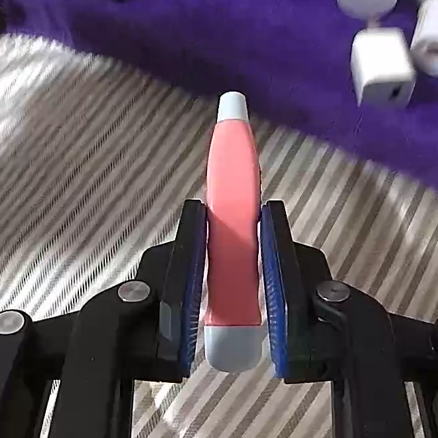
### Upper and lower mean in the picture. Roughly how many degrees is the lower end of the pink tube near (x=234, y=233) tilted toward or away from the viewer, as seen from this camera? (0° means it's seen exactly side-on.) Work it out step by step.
Ends: lower (x=234, y=372); upper (x=234, y=92)
Axis, upper to lower (right, down, forward): (-0.01, 0.98, -0.19)
Result: Toward by 10 degrees.

